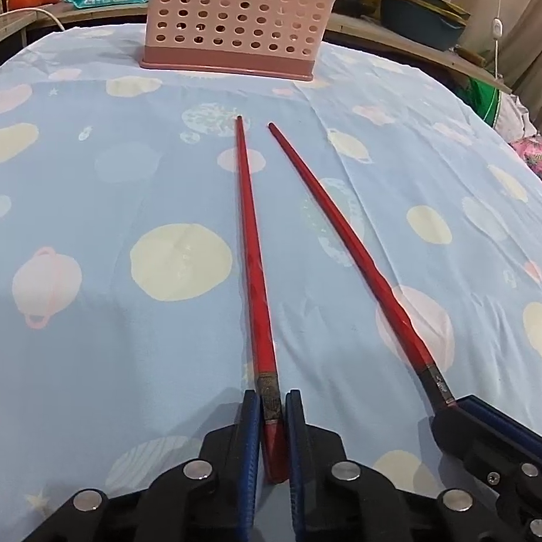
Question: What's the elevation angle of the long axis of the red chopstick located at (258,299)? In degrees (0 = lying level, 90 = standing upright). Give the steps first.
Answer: Ends: upper (238,116); lower (280,482)
Axis, lower to upper (right, down, forward): (-0.11, -0.77, 0.63)
Up: (0.20, -0.63, -0.75)
Result: 1°

